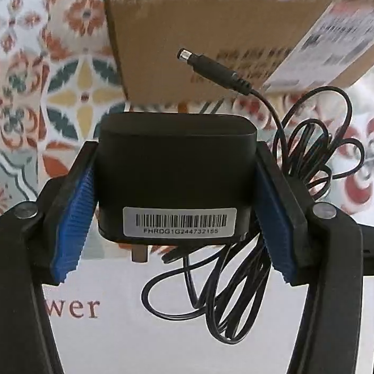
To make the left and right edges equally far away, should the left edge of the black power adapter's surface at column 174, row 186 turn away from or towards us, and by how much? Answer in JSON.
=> {"turn": "away", "degrees": 1}
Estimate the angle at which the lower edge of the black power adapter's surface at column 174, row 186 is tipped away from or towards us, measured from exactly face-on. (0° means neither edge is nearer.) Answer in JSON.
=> {"direction": "away", "degrees": 14}
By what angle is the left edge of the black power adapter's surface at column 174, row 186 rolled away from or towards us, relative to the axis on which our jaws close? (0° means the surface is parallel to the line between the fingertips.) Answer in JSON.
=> {"direction": "none", "degrees": 0}
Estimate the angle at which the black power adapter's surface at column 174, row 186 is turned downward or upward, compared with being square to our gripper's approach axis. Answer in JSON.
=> {"direction": "up", "degrees": 22}
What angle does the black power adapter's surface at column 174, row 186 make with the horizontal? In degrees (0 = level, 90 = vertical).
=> 22°
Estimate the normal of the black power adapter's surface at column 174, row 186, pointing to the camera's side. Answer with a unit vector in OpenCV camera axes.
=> (0.05, 0.25, -0.97)
